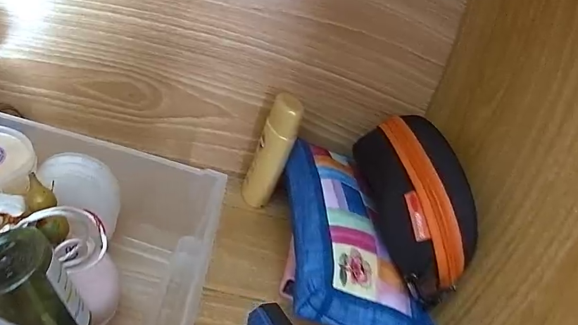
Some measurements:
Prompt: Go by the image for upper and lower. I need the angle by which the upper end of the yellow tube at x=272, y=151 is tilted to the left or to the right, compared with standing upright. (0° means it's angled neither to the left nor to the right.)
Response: to the left by 1 degree

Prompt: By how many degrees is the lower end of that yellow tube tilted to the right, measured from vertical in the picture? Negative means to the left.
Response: -20

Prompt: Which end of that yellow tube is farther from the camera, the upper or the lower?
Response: the lower end

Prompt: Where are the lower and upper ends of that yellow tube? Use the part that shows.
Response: x=251, y=207 and x=292, y=94

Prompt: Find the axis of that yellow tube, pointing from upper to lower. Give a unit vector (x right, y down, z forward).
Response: (-0.35, 0.84, 0.42)

